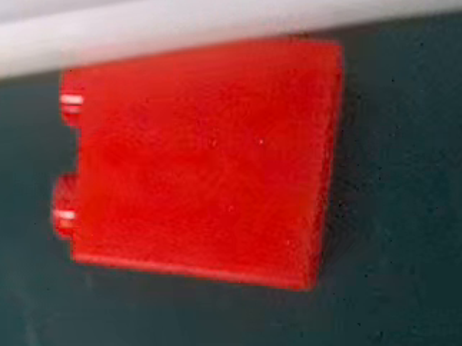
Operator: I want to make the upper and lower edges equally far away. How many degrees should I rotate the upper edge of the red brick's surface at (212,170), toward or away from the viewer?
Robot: turn it 8 deg toward the viewer
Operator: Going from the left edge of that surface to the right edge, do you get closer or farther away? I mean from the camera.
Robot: closer
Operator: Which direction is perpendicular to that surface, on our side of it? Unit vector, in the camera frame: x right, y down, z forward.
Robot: x=-0.15, y=-0.13, z=-0.98
